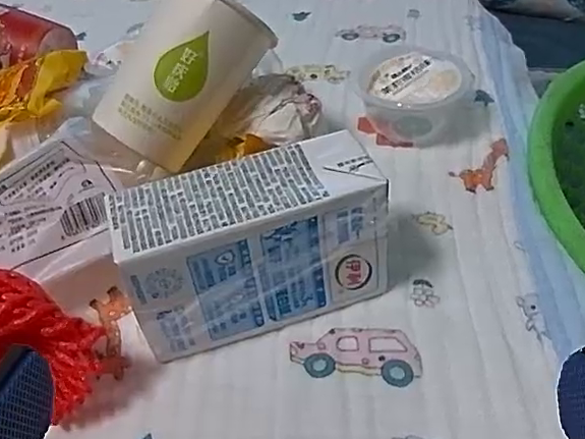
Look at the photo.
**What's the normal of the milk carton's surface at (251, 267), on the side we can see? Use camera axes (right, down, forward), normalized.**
(0.33, 0.61, -0.72)

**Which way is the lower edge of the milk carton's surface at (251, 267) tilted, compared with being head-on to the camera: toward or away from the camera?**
Away.

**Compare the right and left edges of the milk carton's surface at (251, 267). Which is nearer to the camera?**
Left.

